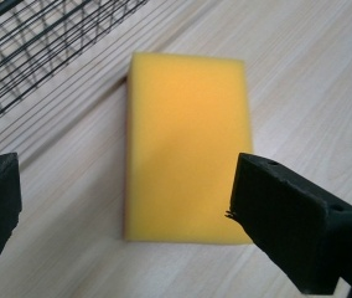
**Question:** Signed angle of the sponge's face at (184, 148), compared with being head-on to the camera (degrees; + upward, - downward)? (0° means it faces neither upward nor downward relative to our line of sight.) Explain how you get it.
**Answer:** Normal (right, down, forward): (0.34, -0.22, -0.92)
Result: 14

